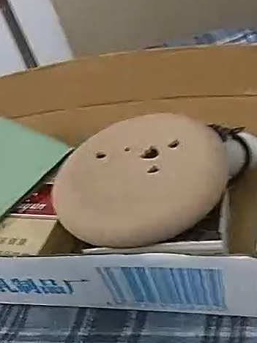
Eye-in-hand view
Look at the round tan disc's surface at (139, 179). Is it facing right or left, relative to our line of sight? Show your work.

Normal (right, down, forward): (-0.29, -0.70, -0.65)
Result: left

